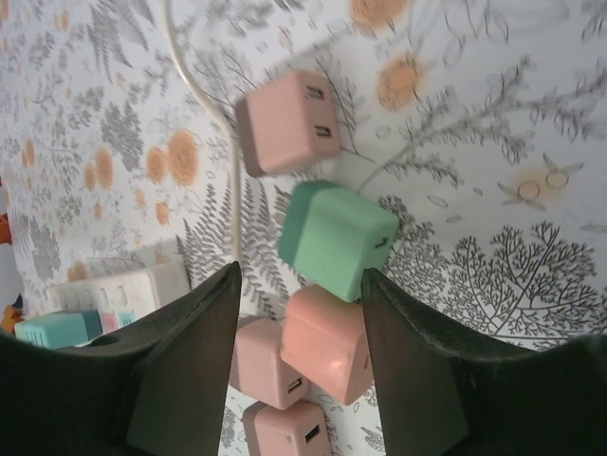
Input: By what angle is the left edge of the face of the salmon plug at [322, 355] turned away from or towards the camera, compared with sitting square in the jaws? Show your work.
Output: Normal (right, down, forward): [-0.65, 0.14, -0.74]
Line between the fingertips: [1.00, 0.00, -0.01]
Result: away by 40 degrees
